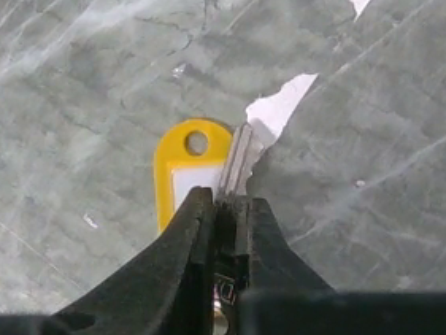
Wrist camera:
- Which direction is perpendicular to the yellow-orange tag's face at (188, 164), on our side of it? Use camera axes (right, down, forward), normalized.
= (-0.14, -0.01, -0.99)
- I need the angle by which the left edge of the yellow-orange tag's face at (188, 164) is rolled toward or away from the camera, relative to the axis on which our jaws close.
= away from the camera by 5°
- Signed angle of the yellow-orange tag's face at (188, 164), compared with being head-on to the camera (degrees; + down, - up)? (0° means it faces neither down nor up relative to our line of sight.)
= -1
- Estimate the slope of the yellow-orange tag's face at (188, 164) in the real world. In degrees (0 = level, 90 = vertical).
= 2°
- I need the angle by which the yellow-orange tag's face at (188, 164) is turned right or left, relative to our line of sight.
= left by 11°
